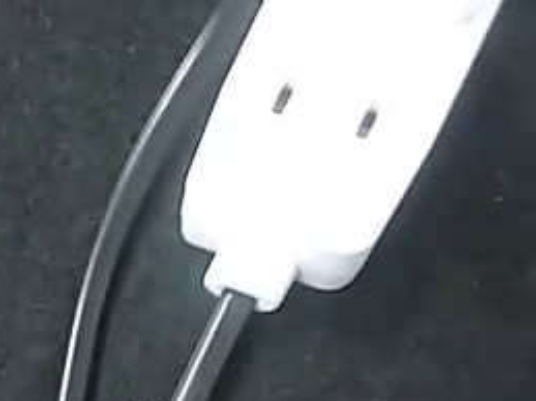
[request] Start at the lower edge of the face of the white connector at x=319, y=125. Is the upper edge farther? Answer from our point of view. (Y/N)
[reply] Y
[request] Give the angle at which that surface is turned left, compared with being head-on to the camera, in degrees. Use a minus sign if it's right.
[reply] -8
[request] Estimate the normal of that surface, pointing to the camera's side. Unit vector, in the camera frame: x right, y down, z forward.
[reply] [0.09, -0.28, -0.96]
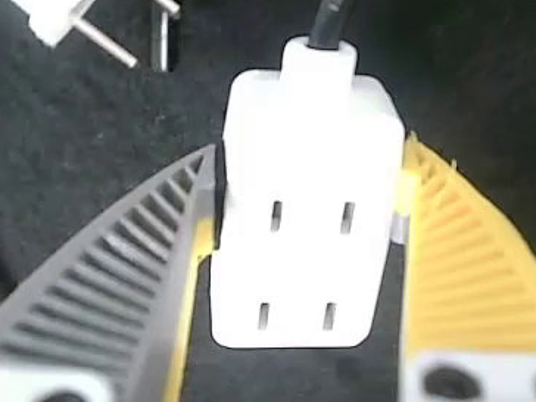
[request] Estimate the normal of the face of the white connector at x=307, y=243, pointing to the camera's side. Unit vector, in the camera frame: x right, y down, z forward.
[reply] [0.02, 0.53, -0.85]
